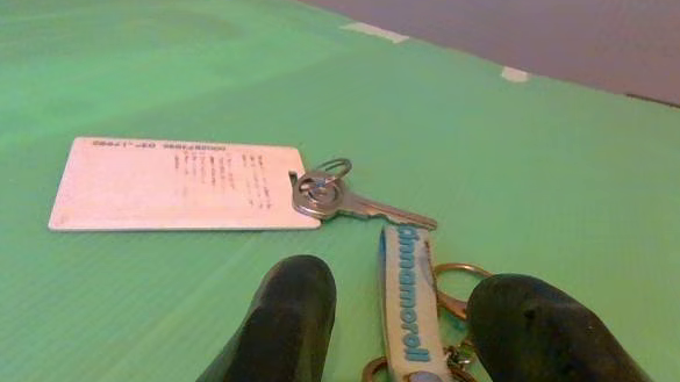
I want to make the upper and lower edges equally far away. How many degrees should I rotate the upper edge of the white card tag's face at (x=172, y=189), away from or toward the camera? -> turn it toward the camera by 57°
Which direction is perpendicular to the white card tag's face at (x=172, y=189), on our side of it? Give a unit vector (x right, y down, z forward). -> [0.11, -0.84, -0.53]
